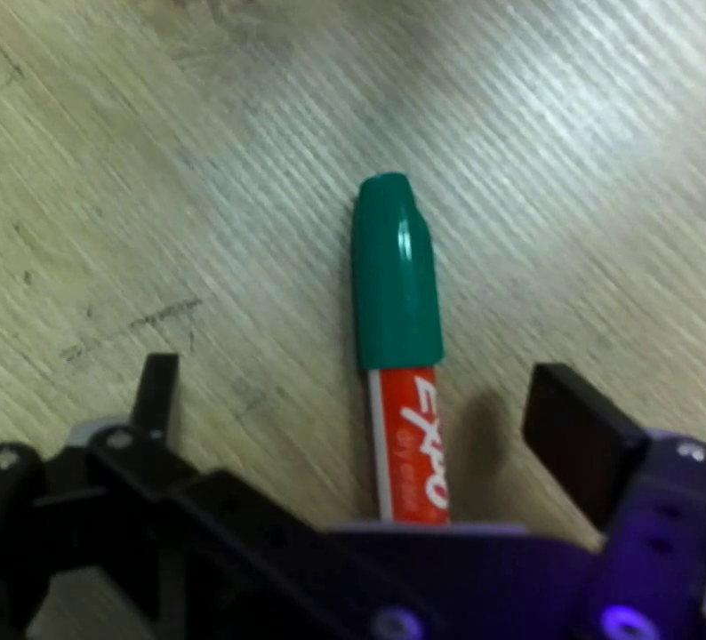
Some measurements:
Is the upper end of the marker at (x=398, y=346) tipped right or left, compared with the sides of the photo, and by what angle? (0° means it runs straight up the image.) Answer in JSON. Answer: {"direction": "left", "degrees": 5}
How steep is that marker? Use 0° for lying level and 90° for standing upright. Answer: 2 degrees
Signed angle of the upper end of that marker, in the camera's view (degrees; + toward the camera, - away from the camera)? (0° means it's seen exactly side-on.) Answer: -4
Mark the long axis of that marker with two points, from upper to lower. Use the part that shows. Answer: (x=383, y=173) and (x=413, y=524)
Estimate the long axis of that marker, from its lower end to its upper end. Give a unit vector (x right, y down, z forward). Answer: x=-0.08, y=-0.99, z=0.11
